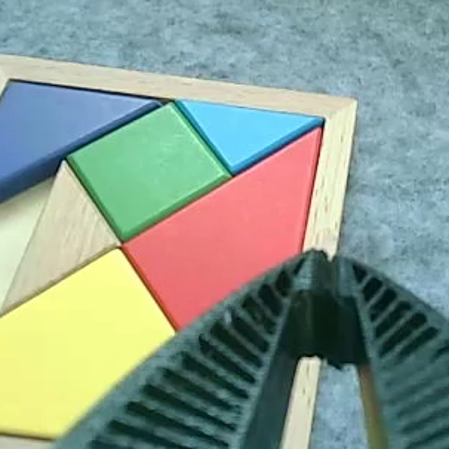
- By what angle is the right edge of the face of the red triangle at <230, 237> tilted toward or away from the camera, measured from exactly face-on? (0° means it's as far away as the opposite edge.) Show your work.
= Normal (right, down, forward): (-0.10, -0.46, -0.88)
Result: 6° toward the camera.
